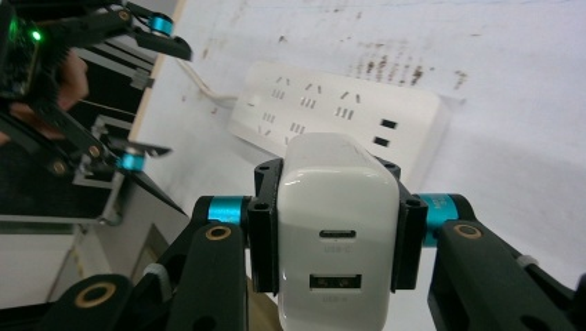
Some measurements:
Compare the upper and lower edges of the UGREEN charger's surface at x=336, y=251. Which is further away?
Lower
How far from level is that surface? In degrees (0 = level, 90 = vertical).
46 deg
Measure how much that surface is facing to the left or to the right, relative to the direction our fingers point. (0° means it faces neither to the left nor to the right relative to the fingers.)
Left by 1 deg
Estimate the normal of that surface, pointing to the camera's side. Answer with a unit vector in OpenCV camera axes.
x=-0.02, y=0.25, z=-0.97
